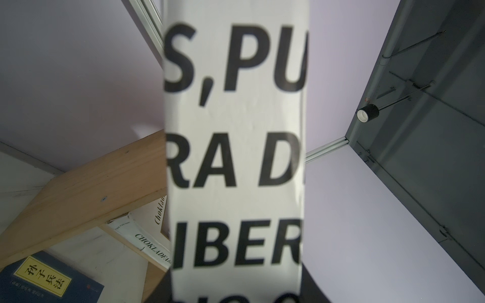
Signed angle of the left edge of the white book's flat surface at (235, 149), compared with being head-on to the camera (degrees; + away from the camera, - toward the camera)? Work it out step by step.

Normal (right, down, forward): x=0.08, y=0.12, z=-0.99
Result: -2

